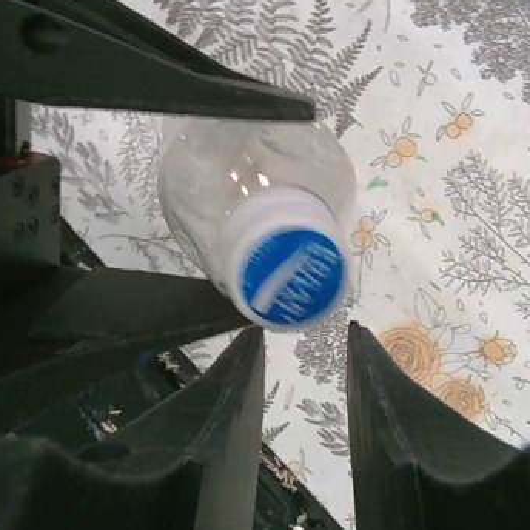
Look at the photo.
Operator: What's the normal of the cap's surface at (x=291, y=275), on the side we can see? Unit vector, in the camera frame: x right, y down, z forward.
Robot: x=0.09, y=0.31, z=-0.95
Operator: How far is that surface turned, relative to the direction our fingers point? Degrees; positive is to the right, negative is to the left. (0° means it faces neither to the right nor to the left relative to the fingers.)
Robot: 11
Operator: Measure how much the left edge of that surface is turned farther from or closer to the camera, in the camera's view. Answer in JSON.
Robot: {"direction": "closer", "degrees": 8}
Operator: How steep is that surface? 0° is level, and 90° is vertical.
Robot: 25 deg
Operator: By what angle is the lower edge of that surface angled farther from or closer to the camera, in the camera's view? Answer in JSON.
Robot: {"direction": "farther", "degrees": 19}
